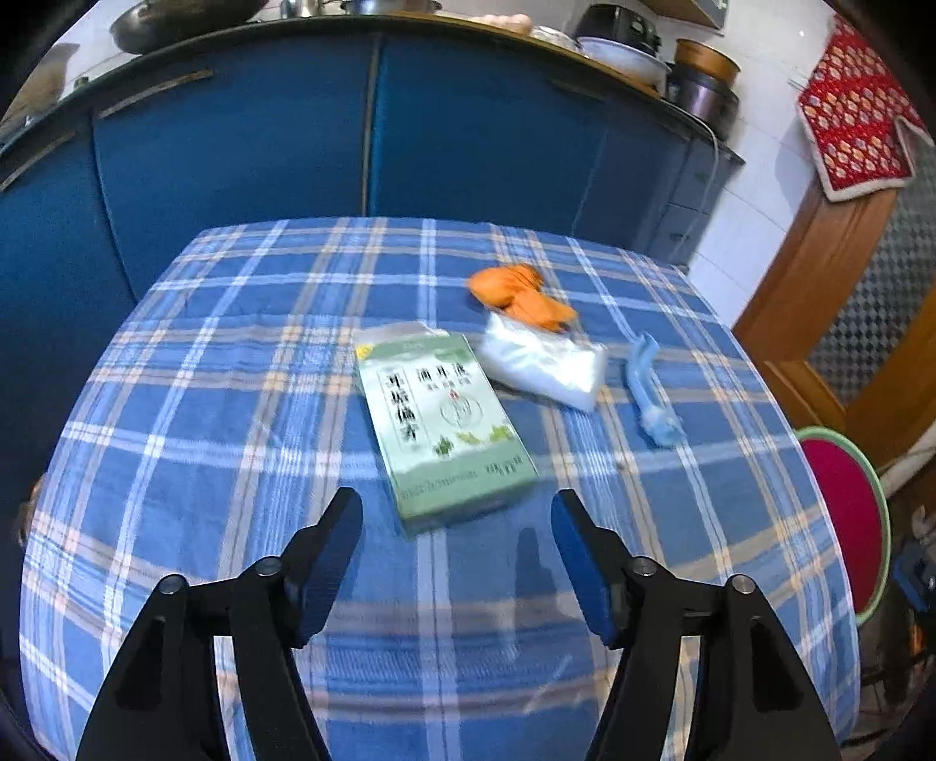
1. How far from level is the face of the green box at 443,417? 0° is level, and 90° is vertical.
0°.
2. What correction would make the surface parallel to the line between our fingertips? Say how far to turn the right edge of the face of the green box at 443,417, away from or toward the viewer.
Turn it toward the viewer by 7°.
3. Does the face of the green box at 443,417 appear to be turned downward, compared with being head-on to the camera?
Nope.
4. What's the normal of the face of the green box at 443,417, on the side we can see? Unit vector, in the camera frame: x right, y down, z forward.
(0.15, -0.67, -0.73)
